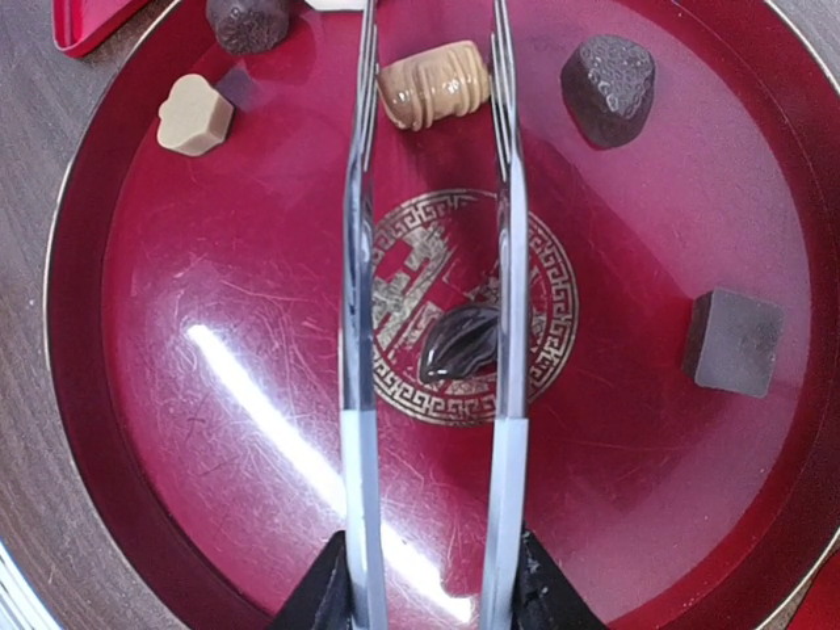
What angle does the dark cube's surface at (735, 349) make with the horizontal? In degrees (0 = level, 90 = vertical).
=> 1°
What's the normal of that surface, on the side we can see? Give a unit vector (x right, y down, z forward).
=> [-0.12, 0.02, -0.99]
